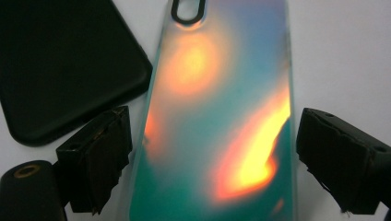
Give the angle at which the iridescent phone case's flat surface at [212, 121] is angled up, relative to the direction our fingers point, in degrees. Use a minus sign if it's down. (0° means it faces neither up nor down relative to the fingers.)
38
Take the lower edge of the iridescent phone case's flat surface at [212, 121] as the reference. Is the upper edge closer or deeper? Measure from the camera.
Deeper
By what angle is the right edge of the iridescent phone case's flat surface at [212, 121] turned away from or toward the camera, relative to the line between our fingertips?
2 degrees toward
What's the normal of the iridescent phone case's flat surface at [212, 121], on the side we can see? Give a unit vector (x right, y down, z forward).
x=-0.03, y=-0.36, z=-0.93
